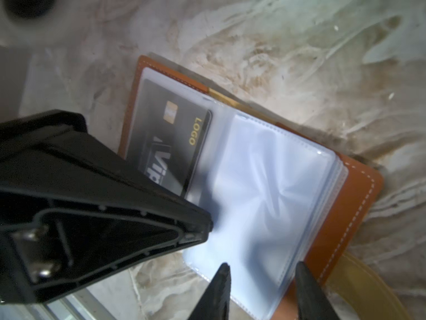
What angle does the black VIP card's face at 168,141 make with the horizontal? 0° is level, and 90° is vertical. 2°.
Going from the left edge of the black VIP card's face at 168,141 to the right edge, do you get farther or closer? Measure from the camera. Closer.
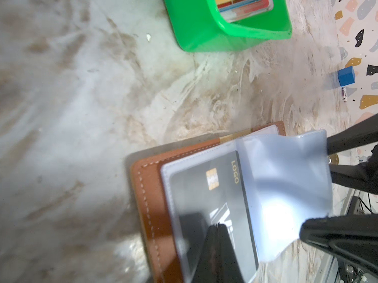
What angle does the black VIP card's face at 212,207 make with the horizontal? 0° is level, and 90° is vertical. 2°.
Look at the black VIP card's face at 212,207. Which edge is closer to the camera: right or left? Left.
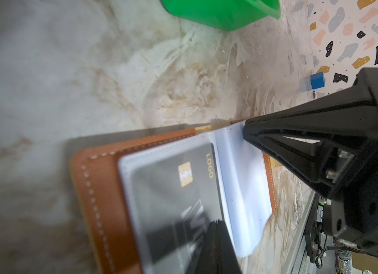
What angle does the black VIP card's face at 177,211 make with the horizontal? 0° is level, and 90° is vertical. 3°.
